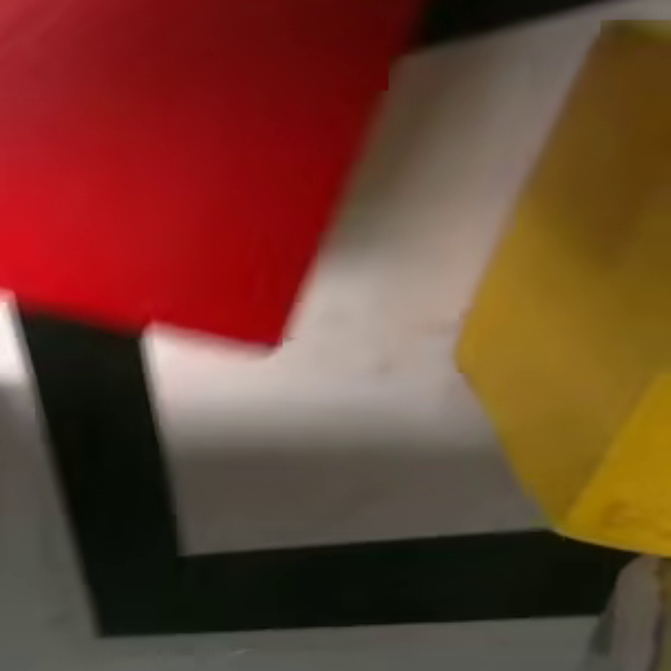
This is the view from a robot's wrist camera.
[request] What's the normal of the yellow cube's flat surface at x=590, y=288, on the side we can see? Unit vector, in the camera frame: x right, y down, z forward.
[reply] x=-0.93, y=-0.18, z=-0.31
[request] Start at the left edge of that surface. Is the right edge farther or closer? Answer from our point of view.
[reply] closer
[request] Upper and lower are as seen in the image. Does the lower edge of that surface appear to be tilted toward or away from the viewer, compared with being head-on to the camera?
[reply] toward
